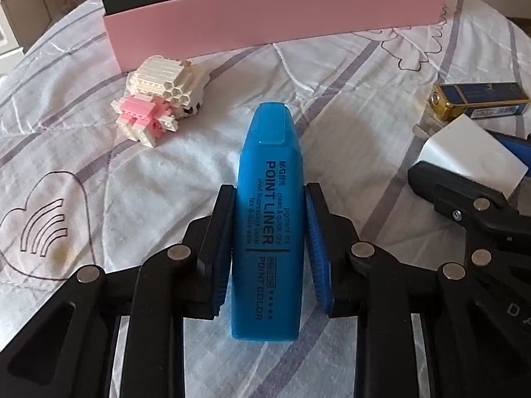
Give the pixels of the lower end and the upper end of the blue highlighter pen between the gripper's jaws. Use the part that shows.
(264, 342) and (272, 102)

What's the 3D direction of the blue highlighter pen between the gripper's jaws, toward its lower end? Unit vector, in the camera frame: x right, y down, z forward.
[-0.04, 0.92, -0.39]

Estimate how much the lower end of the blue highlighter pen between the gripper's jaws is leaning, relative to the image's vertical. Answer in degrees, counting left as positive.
2

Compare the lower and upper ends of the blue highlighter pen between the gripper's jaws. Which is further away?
The upper end

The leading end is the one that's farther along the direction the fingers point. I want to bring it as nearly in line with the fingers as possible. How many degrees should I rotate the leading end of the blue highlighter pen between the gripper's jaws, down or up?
Turn it 36° down

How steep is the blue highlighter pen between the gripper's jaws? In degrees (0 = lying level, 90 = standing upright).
7°

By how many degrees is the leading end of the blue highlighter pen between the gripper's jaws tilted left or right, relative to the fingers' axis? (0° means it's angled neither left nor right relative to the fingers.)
3° right

